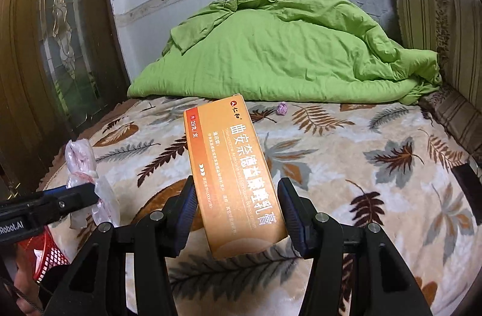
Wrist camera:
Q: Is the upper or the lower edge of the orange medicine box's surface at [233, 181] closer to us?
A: The lower edge.
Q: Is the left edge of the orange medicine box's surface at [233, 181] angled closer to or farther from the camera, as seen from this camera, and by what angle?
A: Farther from the camera by 3°.
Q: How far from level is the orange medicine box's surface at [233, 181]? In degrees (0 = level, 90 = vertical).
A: 31°.
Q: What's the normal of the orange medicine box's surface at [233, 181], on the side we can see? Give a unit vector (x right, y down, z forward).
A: x=-0.02, y=-0.33, z=-0.94
